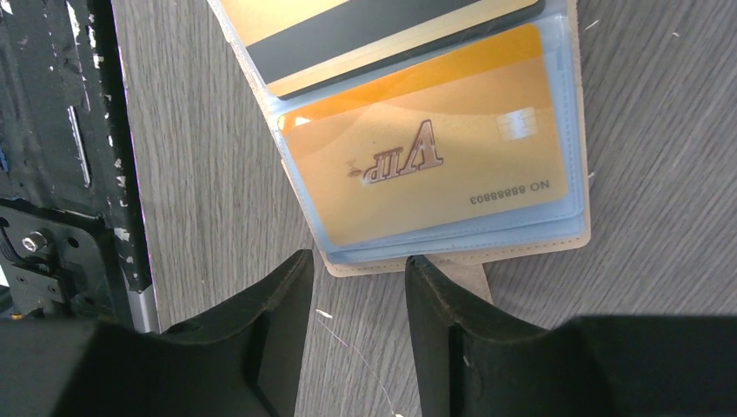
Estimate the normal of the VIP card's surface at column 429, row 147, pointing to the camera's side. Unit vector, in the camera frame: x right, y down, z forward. [-0.23, 0.46, -0.86]
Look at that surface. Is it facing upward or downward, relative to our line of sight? Down.
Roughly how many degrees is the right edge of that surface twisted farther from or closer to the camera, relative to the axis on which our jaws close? 14° closer.
